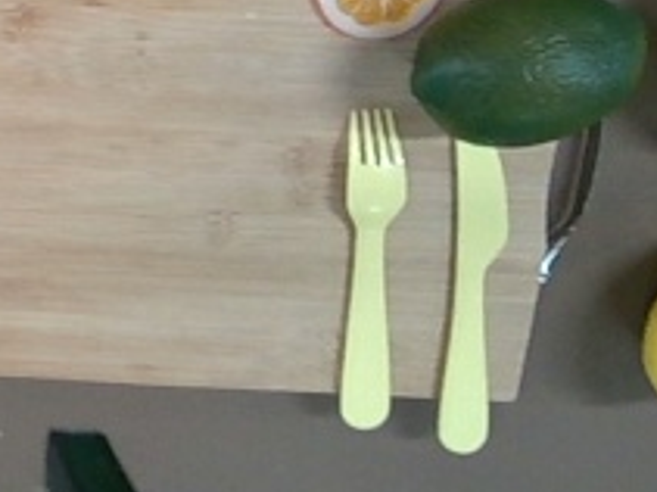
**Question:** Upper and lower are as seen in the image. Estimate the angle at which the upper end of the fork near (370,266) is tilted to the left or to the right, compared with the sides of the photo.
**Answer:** 3 degrees to the right

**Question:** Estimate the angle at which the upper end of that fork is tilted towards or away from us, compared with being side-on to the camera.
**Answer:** 28 degrees towards us

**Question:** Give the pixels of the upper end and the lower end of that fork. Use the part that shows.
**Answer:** (379,110) and (361,428)

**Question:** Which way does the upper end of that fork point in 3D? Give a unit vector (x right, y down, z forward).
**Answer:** x=0.07, y=-0.89, z=-0.45

